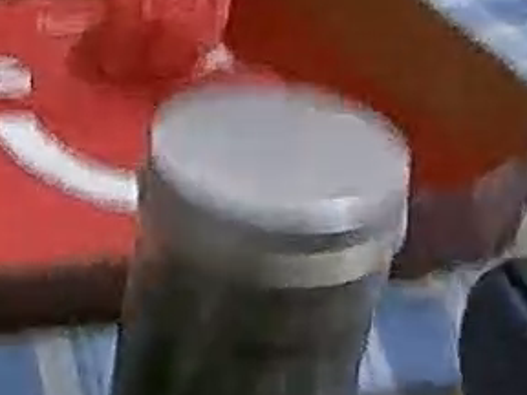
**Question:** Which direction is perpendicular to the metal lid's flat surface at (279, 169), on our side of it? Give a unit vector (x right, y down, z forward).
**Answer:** (0.13, -0.84, -0.53)

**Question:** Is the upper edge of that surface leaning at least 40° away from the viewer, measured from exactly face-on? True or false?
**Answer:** true

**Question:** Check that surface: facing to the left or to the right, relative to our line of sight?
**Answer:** to the right

